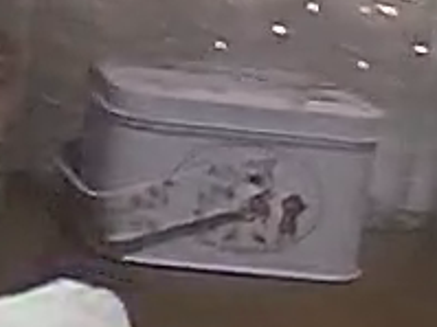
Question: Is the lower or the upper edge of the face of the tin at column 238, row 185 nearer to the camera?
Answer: the upper edge

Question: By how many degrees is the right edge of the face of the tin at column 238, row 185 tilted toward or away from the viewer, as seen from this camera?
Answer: away from the viewer by 16°

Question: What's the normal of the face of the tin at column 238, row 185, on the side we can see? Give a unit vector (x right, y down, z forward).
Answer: x=0.26, y=0.17, z=-0.95

